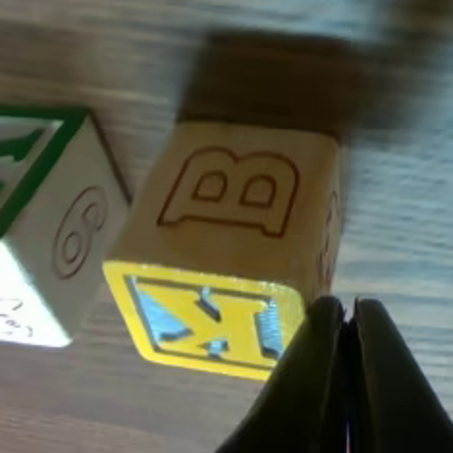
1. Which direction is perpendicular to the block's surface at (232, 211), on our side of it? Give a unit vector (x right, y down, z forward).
[-0.14, -0.57, -0.81]
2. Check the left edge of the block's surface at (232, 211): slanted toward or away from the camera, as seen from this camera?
away
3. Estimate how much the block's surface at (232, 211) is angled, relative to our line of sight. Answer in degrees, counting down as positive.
-37
